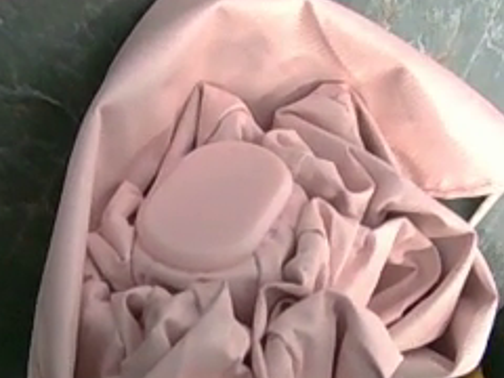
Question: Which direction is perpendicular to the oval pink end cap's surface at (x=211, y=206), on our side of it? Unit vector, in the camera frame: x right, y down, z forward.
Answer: (-0.10, -0.61, -0.78)

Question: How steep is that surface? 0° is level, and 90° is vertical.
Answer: 88°

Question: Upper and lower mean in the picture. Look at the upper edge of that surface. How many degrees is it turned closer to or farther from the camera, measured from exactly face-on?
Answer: 37° farther

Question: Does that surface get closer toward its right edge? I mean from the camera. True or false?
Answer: True

